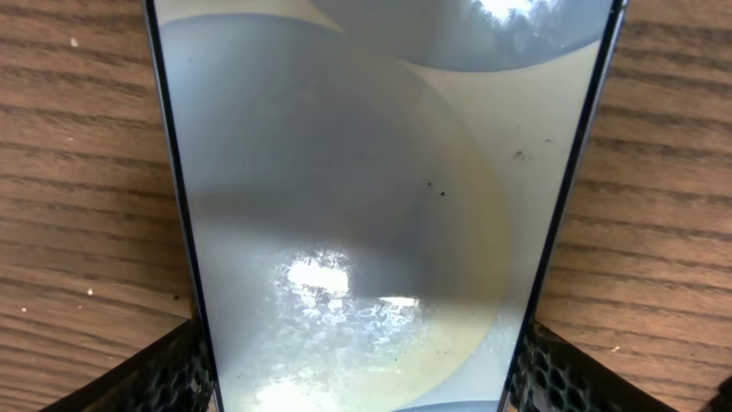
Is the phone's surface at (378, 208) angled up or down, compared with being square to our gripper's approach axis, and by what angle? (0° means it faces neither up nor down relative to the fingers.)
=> 5° up.
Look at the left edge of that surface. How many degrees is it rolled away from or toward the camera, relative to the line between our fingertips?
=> 1° away.
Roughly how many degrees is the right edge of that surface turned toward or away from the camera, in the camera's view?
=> 0°.
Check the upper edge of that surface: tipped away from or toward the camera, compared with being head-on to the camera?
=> Toward.
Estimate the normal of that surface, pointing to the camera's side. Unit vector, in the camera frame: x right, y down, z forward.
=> [-0.02, 0.36, -0.93]
